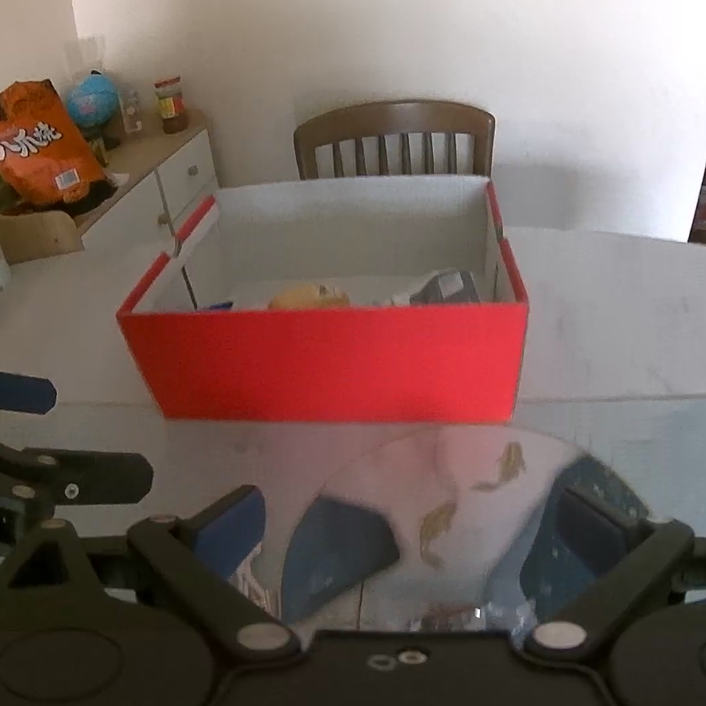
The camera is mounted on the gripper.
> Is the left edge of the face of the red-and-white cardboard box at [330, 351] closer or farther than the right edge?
farther
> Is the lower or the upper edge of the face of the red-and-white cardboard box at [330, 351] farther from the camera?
lower
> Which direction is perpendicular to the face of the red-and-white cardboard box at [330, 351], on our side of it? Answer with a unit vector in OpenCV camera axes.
[-0.10, 0.69, -0.72]
